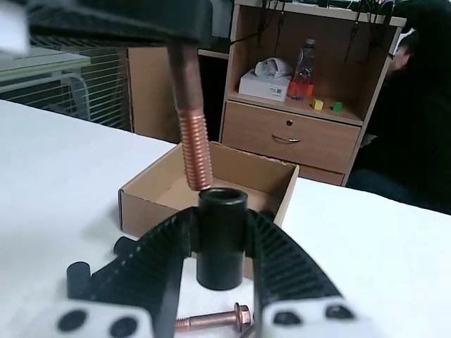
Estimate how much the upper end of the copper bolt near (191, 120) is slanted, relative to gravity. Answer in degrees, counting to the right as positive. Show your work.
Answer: Ends: upper (180, 43); lower (201, 190)
Axis, lower to upper (right, down, forward): x=-0.11, y=-0.96, z=-0.27
Up: x=0.12, y=-0.88, z=-0.46
Result: -12
